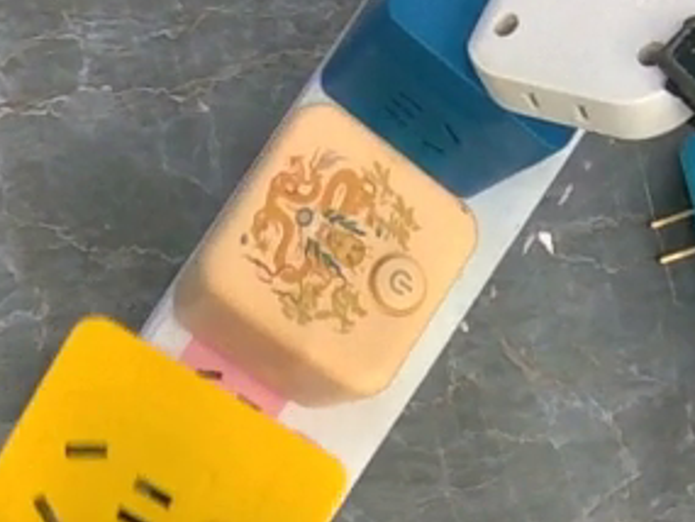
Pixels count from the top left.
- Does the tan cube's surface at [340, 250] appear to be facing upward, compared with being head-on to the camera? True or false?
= True.
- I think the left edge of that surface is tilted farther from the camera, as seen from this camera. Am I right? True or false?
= False.
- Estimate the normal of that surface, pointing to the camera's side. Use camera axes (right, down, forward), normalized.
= (0.30, -0.17, -0.94)
